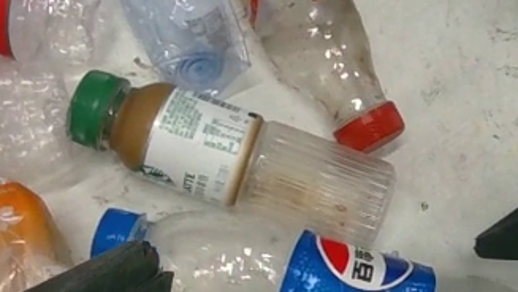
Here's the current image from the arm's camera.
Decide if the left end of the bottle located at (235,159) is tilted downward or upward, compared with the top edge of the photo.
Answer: upward
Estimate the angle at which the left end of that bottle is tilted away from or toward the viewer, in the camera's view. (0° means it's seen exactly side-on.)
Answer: 2 deg away from the viewer
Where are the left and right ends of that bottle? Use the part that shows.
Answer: (72,101) and (385,212)
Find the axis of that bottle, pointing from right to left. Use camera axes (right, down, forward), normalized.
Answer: x=-0.94, y=-0.34, z=0.01
